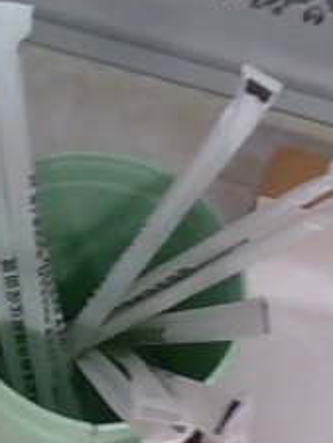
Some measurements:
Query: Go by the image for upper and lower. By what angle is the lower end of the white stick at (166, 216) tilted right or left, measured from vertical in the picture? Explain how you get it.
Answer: Ends: lower (67, 350); upper (271, 77)
Result: Left by 37°
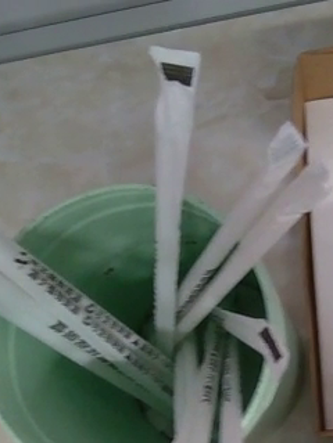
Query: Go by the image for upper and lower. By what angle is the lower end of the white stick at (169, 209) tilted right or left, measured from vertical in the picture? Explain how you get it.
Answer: Ends: lower (162, 353); upper (178, 50)
Result: Left by 3°
